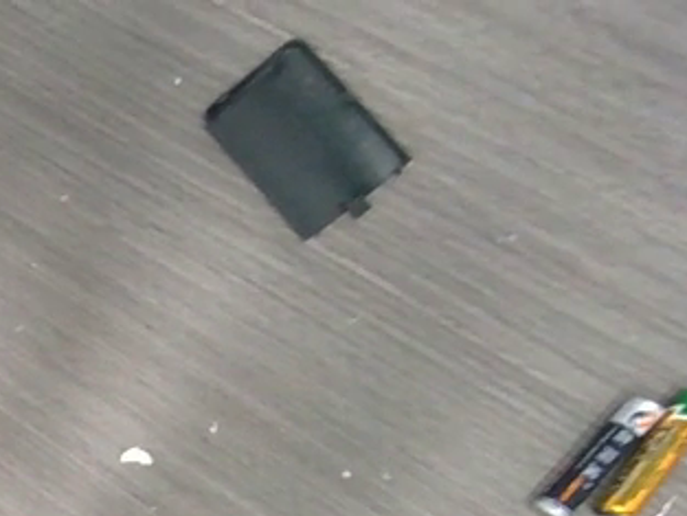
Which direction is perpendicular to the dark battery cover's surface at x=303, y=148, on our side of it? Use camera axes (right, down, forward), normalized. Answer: [0.14, -0.19, -0.97]
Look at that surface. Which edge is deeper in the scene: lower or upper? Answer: Upper.
